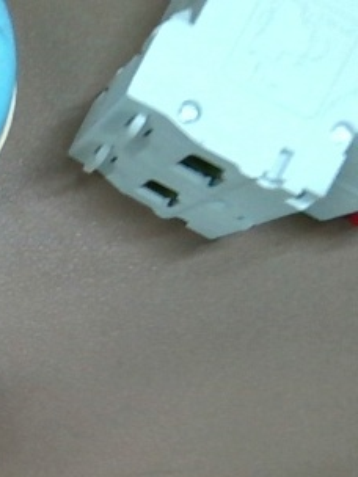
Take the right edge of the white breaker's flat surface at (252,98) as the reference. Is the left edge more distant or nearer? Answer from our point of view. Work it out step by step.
Normal (right, down, forward): (0.46, -0.19, -0.87)
Result: Nearer.
